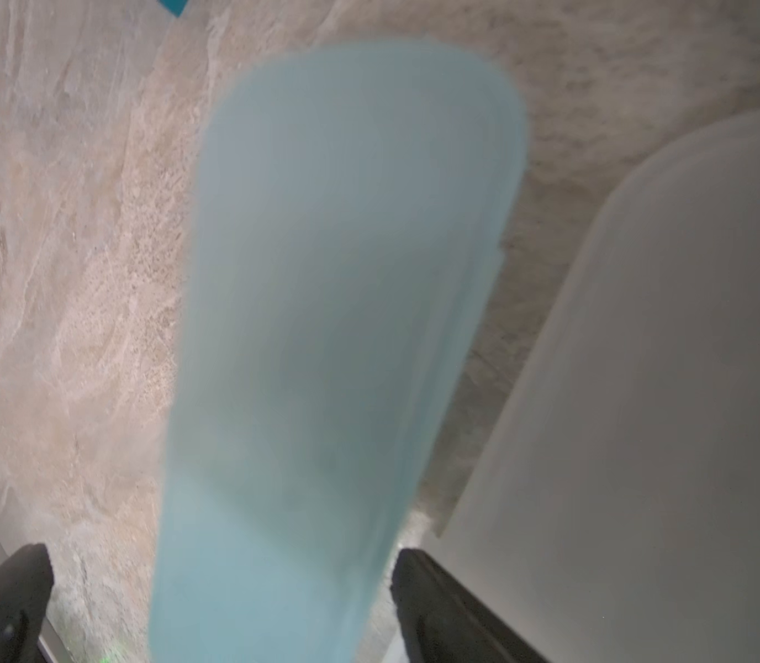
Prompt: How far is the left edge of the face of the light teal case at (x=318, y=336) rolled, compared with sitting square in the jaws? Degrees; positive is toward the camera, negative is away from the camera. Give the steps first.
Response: Normal (right, down, forward): x=-0.27, y=0.03, z=-0.96
Line between the fingertips: x=0.92, y=0.02, z=0.39
Result: -39

